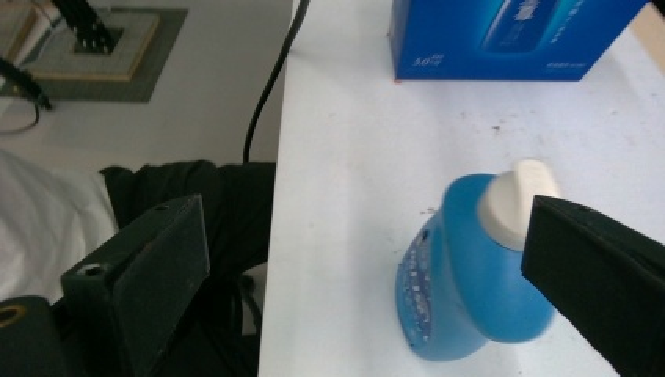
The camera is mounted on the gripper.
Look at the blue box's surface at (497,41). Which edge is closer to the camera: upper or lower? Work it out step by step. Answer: Normal (right, down, forward): (0.00, 0.86, -0.50)
Result: upper
